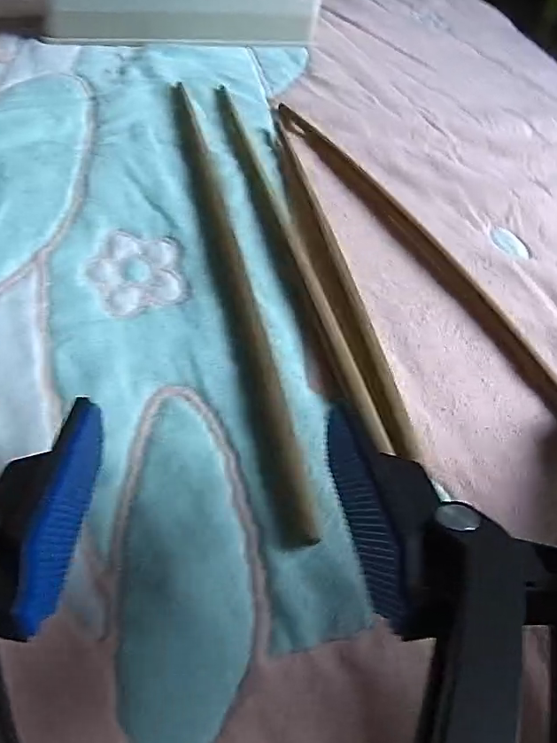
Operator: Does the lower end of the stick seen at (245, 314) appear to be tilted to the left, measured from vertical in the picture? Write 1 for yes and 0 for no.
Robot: 0
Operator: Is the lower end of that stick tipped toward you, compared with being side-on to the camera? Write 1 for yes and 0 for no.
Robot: 1
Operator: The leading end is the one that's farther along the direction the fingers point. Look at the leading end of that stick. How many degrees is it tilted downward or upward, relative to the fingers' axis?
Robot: up by 33 degrees
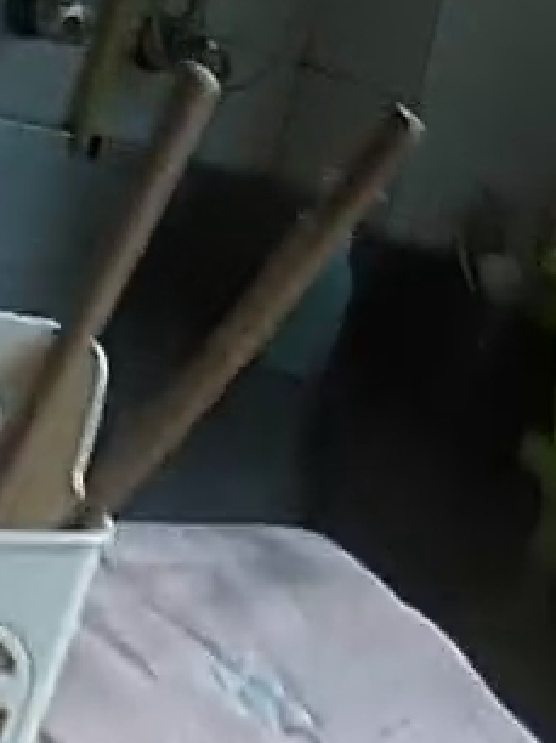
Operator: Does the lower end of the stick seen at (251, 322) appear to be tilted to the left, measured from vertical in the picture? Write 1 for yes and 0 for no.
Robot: 1
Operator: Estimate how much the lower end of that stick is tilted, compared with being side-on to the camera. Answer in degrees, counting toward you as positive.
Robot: -25
